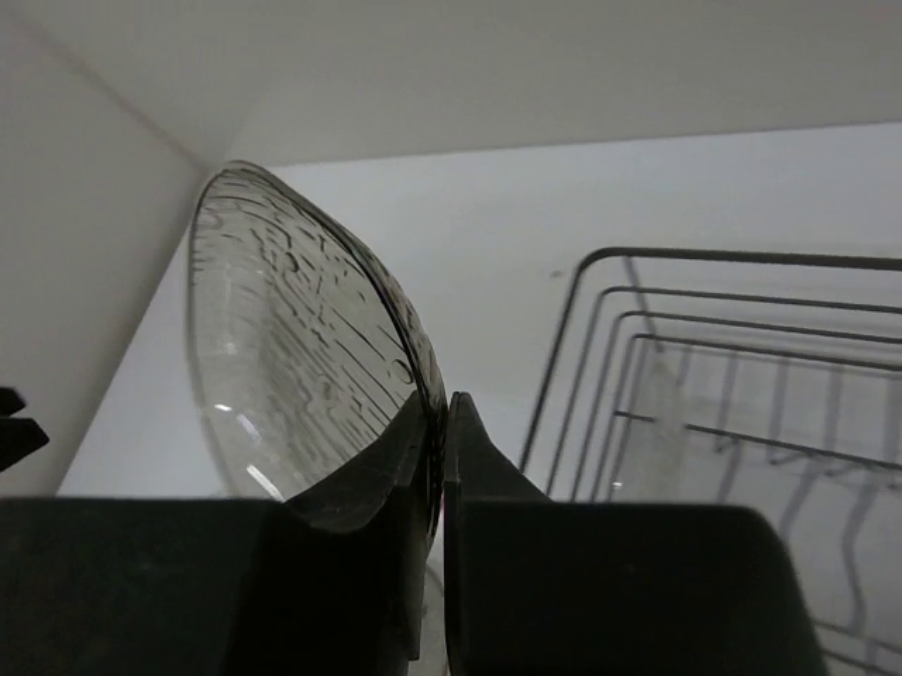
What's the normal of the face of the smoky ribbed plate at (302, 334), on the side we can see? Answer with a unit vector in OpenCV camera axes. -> (-0.43, 0.21, -0.88)
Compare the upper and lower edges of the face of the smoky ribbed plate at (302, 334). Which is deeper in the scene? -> the lower edge
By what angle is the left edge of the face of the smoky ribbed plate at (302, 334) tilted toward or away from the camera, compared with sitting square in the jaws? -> away from the camera by 23 degrees
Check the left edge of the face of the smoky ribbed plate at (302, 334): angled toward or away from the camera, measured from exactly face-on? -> away from the camera
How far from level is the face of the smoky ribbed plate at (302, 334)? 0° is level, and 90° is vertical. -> 36 degrees
